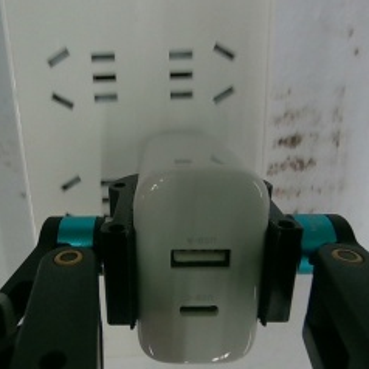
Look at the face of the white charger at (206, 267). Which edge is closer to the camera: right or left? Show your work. Normal (right, down, forward): (0.12, 0.29, -0.95)
Result: Left
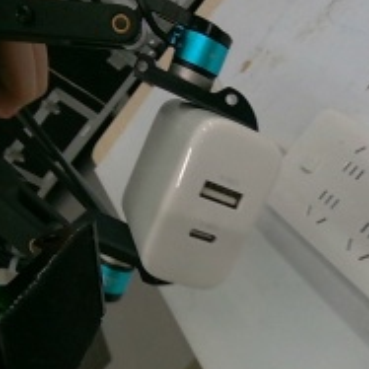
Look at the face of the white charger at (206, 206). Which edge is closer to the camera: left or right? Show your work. Normal (right, down, forward): (0.16, 0.31, -0.94)
Result: Left
